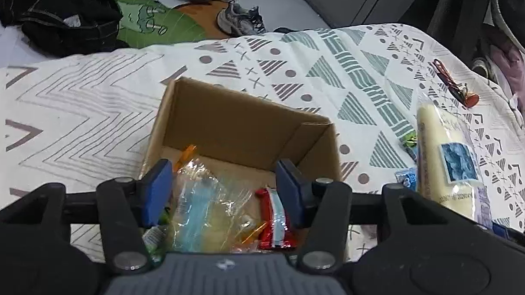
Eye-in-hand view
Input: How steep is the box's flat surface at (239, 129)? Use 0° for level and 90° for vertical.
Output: 83 degrees.
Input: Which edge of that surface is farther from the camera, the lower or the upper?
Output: The lower edge.
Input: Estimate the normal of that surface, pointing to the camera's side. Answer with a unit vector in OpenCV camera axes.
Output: x=-0.01, y=0.74, z=-0.67
